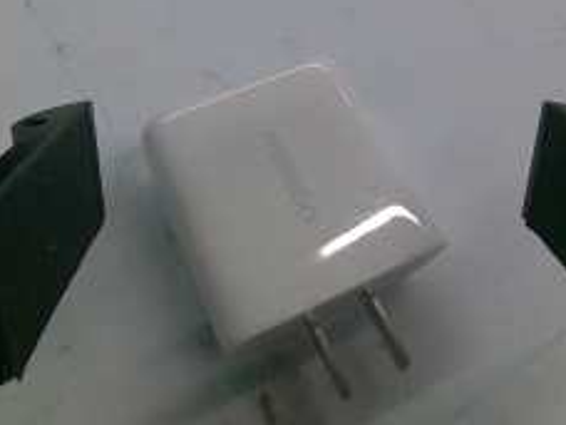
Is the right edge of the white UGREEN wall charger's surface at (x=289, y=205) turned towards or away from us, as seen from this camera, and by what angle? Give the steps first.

Normal (right, down, forward): [0.08, -0.34, -0.94]
Result: 5° away

